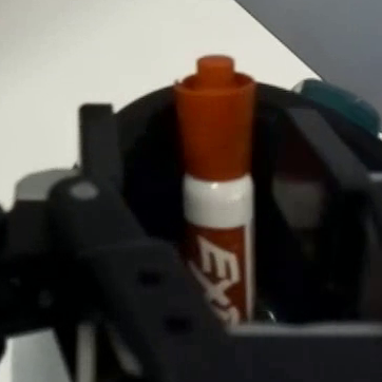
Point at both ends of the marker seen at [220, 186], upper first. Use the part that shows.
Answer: [215, 55] and [224, 324]
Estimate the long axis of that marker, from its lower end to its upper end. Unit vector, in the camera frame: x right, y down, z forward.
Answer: [-0.02, -0.99, -0.16]
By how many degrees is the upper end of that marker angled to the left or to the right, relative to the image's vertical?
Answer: 2 deg to the left.
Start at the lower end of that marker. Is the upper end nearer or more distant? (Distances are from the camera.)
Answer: Nearer.
